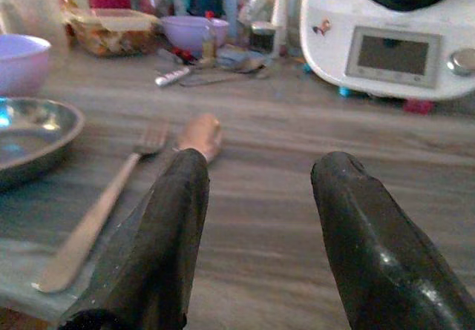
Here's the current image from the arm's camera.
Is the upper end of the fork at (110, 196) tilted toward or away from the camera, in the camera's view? away from the camera
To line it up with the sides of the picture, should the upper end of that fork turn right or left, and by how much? turn it 35° left
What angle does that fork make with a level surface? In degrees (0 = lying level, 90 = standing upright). 0°
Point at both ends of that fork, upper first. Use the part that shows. (164, 119) and (43, 292)
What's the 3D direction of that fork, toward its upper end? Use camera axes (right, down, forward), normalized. [0.08, -0.54, 0.84]
